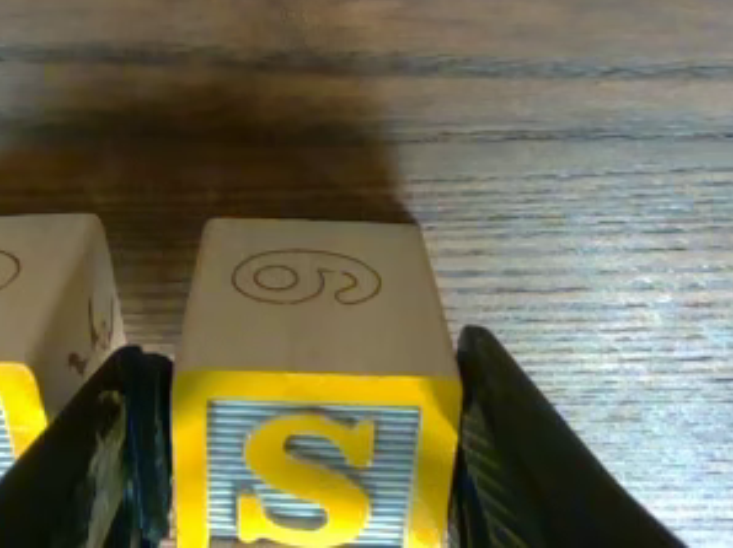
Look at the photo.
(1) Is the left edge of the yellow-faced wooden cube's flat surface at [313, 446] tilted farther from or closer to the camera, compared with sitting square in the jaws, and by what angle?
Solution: 4° farther
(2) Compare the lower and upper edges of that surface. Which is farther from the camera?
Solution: Lower
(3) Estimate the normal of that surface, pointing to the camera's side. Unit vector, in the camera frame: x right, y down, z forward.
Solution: (0.03, 0.51, -0.86)
